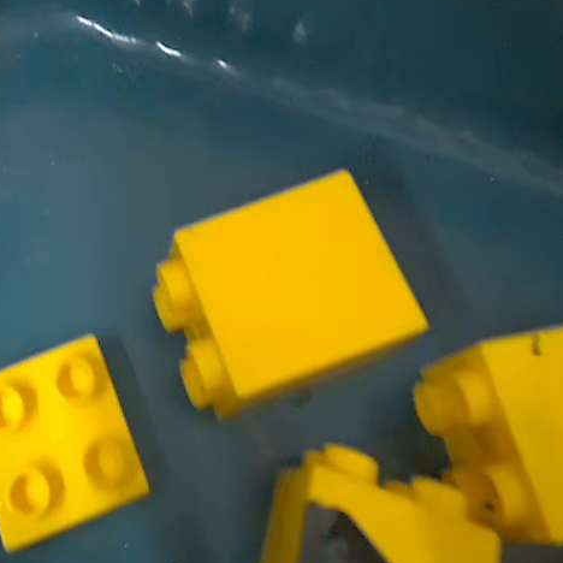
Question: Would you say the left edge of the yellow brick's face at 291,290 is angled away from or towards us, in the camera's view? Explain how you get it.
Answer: Normal (right, down, forward): x=0.18, y=-0.28, z=-0.94
Result: towards us

